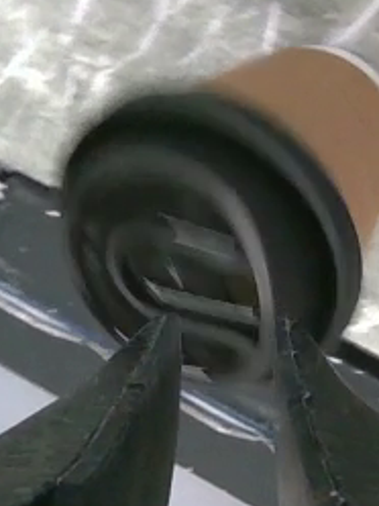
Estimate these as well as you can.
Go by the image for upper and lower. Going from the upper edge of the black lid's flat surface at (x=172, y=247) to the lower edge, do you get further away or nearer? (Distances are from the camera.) Further away
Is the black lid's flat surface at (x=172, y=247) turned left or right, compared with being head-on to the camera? Left
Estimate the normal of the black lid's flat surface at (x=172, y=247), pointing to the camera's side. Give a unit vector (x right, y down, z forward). [-0.54, 0.47, -0.70]
